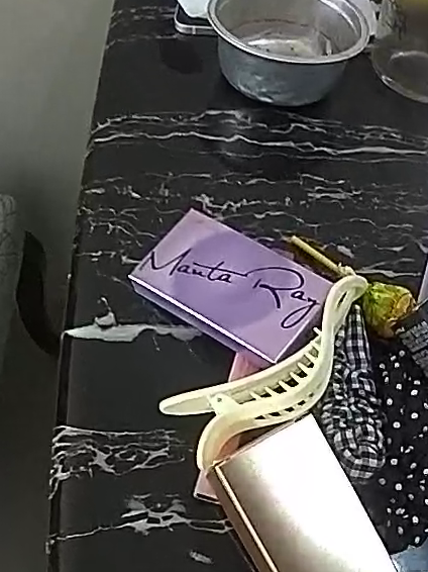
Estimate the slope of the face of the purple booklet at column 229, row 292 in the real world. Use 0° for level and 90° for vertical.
12 deg.
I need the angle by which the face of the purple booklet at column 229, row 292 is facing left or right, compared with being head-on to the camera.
9 deg left.
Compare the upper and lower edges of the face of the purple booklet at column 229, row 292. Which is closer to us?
The lower edge.
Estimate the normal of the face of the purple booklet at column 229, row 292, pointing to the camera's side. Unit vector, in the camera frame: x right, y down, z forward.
[-0.16, -0.56, -0.81]
